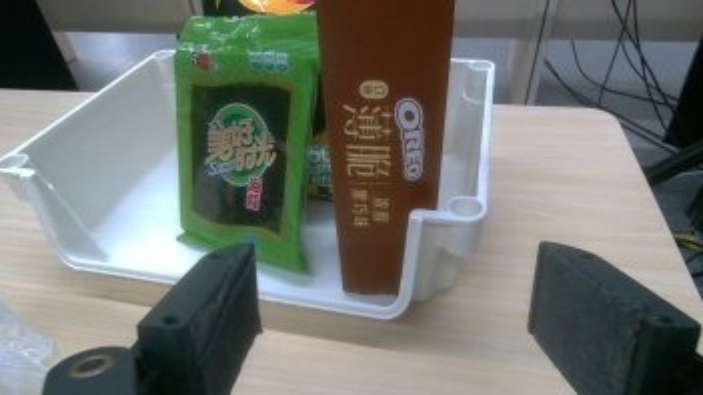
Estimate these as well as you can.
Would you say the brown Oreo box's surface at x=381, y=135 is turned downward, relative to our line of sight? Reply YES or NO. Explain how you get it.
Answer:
Normal (right, down, forward): [-0.15, 0.58, -0.80]
Result: YES
